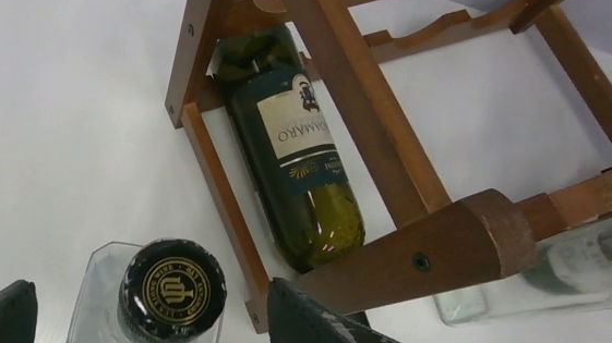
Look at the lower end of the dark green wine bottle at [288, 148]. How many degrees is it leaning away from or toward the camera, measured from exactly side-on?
11° toward the camera
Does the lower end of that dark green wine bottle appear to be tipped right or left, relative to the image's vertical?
right
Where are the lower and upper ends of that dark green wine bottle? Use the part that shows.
[328, 264] and [246, 29]
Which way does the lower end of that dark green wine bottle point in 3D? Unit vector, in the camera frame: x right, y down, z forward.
[0.33, 0.94, -0.13]
